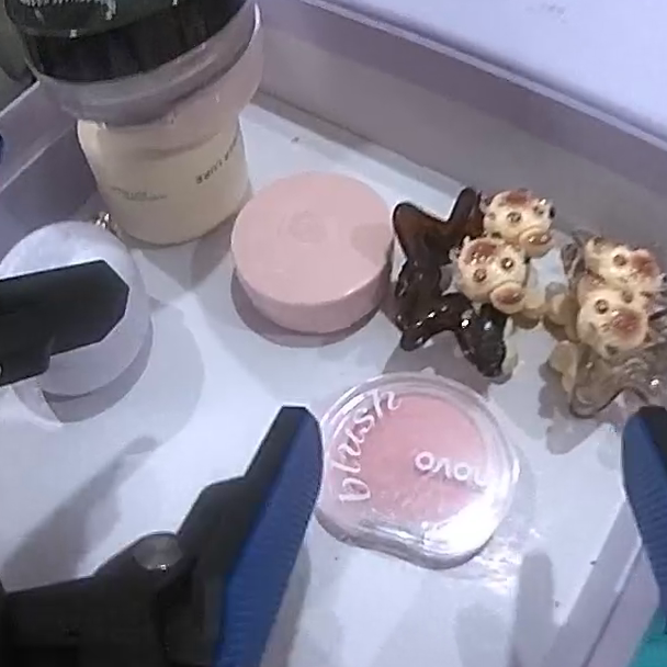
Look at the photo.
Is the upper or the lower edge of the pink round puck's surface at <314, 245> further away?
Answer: The upper edge.
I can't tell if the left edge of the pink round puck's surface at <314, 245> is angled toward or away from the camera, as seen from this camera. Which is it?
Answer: Away from the camera.
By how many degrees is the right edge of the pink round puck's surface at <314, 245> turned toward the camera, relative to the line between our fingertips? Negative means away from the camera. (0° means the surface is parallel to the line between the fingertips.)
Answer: -3
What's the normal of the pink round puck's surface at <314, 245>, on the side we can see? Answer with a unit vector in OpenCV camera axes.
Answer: [-0.12, -0.45, -0.88]
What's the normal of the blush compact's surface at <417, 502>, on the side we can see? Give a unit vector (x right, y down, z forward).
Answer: [-0.07, -0.36, -0.93]
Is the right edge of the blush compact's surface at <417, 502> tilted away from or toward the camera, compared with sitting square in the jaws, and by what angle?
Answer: 6° away from the camera.
